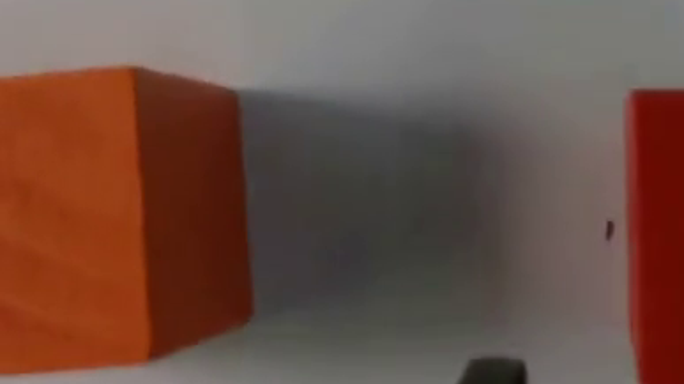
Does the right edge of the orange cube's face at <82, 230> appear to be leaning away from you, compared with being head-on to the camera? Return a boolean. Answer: False
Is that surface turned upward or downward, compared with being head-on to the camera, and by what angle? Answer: 2 deg downward.
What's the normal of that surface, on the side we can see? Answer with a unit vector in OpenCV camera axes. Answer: [-0.22, 0.00, -0.98]
